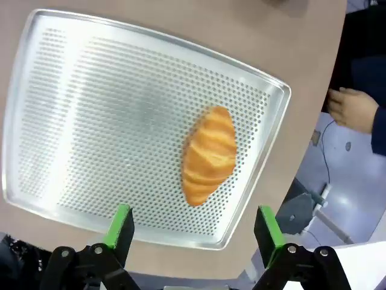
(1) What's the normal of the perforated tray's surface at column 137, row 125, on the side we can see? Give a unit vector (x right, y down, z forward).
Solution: x=0.18, y=0.27, z=-0.94
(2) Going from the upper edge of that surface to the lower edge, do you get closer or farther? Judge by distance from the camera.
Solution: farther
